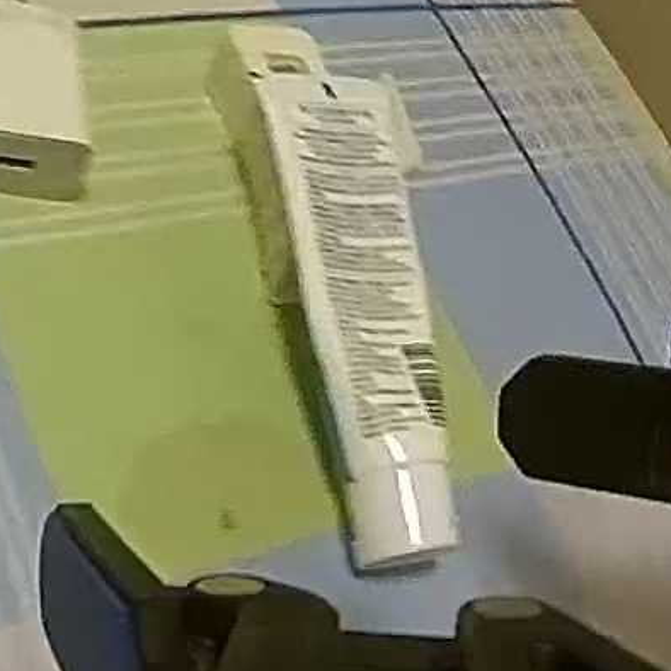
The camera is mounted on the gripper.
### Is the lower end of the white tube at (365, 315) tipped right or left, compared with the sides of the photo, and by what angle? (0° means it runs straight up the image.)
Right by 11 degrees.

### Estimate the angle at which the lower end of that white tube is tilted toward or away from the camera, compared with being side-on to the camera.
Toward the camera by 22 degrees.

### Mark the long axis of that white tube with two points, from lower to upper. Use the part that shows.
(409, 566) and (308, 67)

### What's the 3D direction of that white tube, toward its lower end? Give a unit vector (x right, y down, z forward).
x=0.19, y=0.92, z=-0.35

